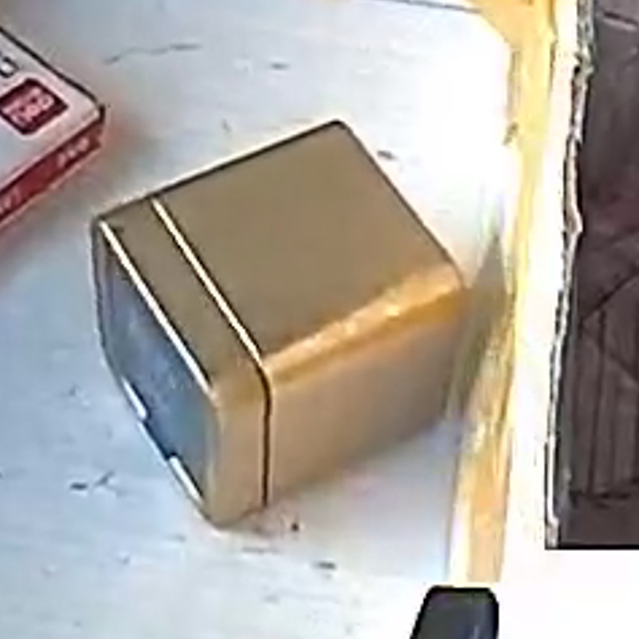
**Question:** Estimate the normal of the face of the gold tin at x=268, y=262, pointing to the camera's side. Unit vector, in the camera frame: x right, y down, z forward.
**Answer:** (0.08, -0.58, -0.81)

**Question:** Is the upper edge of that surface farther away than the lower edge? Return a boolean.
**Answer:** True

